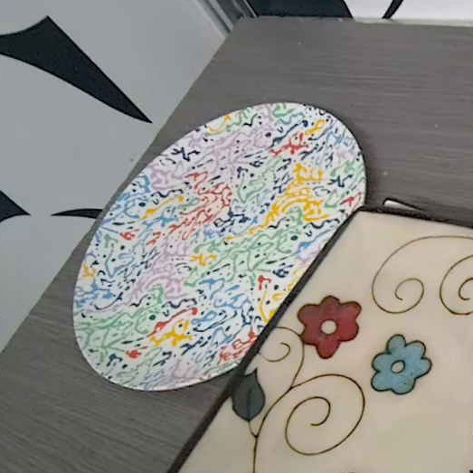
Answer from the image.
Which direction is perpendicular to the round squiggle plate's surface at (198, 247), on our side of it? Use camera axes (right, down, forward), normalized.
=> x=-0.58, y=-0.58, z=-0.58
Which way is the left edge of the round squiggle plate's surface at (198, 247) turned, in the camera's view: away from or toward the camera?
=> Away from the camera.
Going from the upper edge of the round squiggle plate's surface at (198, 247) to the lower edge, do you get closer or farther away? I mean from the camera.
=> Closer.
